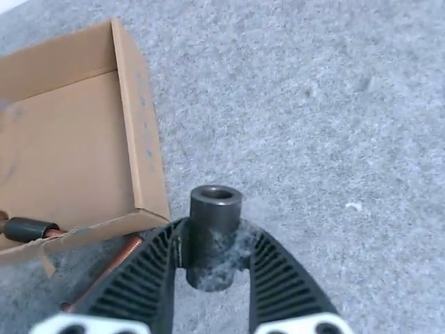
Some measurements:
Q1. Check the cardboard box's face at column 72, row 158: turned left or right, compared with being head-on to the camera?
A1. Left

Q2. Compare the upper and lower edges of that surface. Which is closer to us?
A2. Lower

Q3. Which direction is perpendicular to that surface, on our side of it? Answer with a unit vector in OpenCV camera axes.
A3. x=-0.20, y=-0.33, z=-0.92

